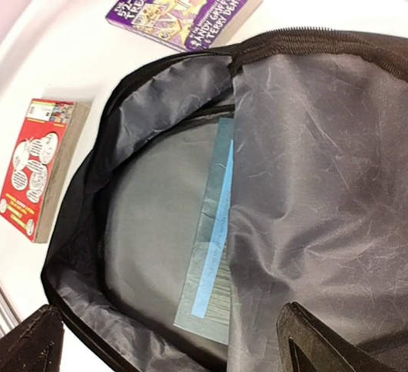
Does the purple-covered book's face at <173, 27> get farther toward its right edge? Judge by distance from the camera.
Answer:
nope
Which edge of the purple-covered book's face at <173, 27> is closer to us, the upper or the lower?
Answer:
the lower edge
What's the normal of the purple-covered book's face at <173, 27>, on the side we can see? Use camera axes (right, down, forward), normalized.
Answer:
[-0.27, -0.13, -0.95]
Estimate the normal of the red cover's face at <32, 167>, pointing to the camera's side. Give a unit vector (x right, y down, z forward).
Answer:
[-0.30, -0.16, -0.94]
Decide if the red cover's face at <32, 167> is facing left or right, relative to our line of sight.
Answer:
left
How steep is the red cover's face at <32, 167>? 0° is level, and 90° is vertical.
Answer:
2 degrees
